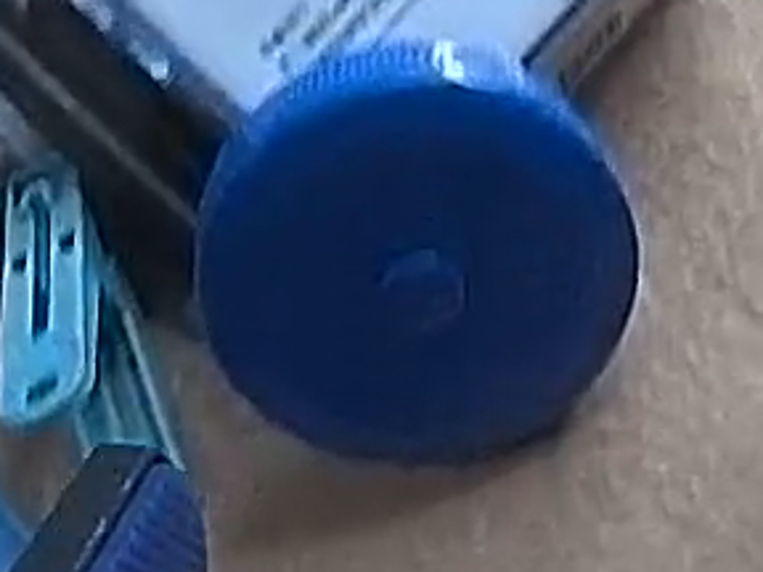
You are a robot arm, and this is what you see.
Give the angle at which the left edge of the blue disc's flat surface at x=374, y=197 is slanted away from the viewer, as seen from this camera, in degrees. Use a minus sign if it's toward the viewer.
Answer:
-4
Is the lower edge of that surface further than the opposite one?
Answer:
yes
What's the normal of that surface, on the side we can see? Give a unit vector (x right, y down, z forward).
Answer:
(0.06, 0.48, -0.87)
